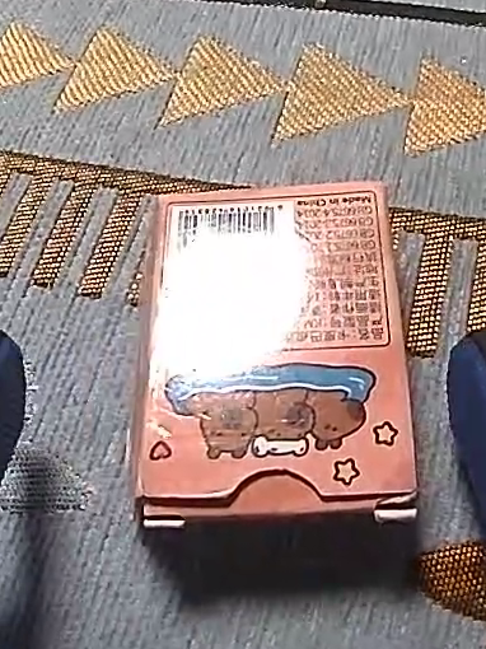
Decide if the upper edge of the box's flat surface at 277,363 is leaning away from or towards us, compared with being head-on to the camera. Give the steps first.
Normal (right, down, forward): [-0.09, -0.43, -0.90]
Result: Away from us
